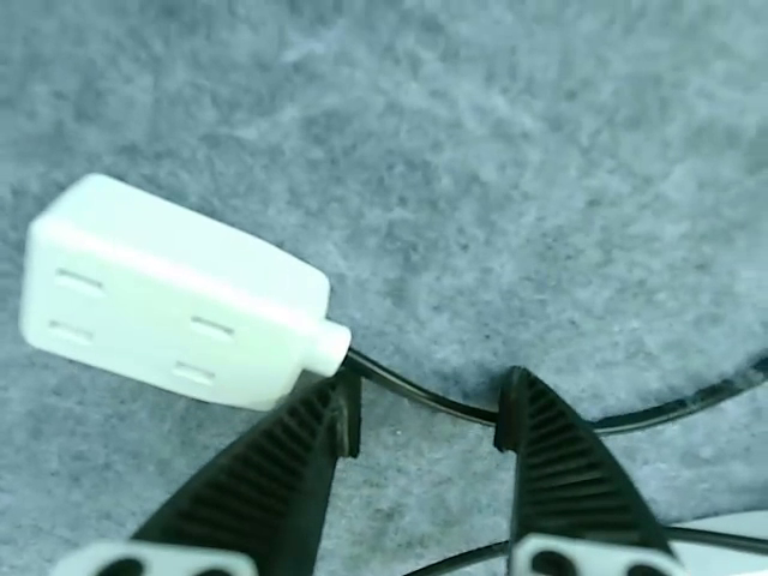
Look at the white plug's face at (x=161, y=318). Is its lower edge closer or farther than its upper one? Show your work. Normal (right, down, forward): (-0.01, 0.60, -0.80)
Result: farther
